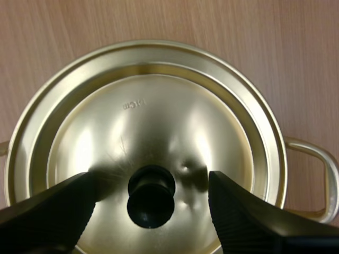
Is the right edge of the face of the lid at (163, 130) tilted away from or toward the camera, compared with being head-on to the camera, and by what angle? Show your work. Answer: Normal (right, down, forward): (0.07, 0.07, -0.99)
Result: away by 2°
